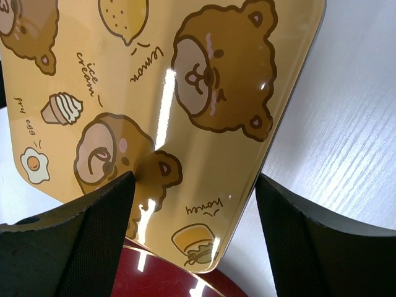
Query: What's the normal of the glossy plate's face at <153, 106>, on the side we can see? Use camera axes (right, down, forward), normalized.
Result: [-0.37, 0.33, -0.87]
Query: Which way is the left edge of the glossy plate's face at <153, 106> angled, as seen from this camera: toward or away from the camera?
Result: away from the camera
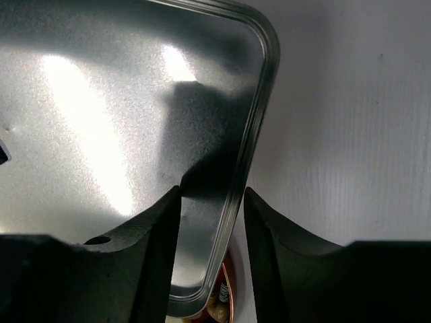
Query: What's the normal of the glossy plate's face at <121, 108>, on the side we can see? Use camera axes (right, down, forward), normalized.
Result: [-0.14, 0.36, -0.92]
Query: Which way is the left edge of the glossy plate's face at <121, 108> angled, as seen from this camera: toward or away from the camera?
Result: away from the camera
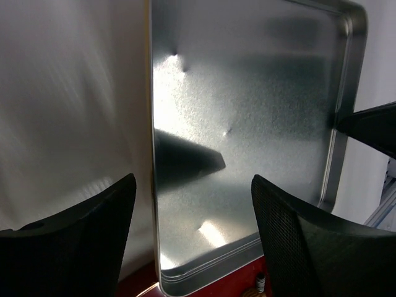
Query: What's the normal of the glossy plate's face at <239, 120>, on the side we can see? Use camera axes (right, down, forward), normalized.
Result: [0.46, 0.32, -0.83]
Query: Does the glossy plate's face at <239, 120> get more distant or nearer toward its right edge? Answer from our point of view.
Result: more distant
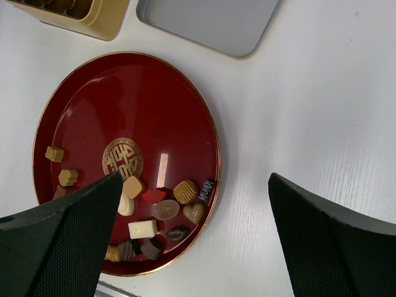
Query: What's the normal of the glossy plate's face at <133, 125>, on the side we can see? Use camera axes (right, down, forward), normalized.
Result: [-0.33, -0.03, -0.94]
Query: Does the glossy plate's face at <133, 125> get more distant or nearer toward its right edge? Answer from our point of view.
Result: nearer
